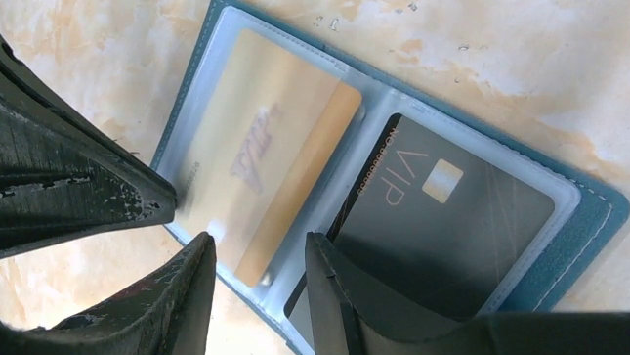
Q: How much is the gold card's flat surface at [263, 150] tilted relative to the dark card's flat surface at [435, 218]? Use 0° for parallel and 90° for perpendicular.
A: 5°
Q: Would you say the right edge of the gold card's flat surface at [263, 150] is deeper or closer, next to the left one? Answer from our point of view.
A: Closer
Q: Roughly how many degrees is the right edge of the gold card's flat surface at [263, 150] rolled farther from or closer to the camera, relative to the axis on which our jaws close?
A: Closer to the camera by 33°
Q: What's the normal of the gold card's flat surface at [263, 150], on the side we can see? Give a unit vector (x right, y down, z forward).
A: x=-0.45, y=0.02, z=-0.89
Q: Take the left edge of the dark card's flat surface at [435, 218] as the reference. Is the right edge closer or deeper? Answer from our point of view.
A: Closer
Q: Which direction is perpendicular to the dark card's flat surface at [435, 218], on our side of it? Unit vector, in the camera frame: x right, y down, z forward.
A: x=-0.46, y=-0.07, z=-0.88
